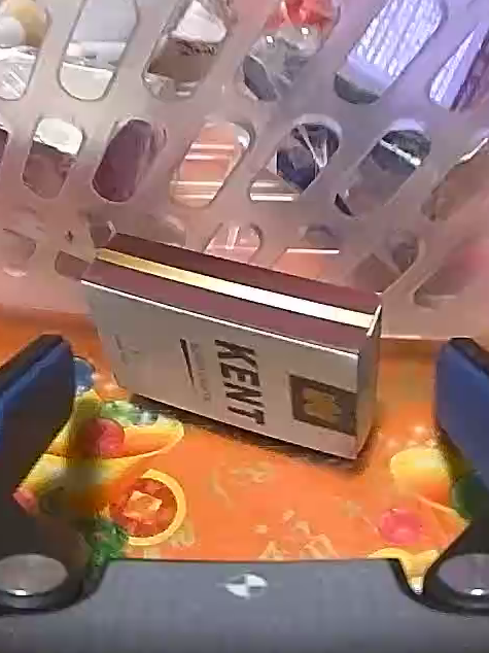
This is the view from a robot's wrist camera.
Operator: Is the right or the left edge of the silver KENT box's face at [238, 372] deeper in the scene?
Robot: the left edge
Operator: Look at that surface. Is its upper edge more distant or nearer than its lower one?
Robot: nearer
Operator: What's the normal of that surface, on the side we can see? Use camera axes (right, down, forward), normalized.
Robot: x=-0.38, y=0.75, z=-0.55
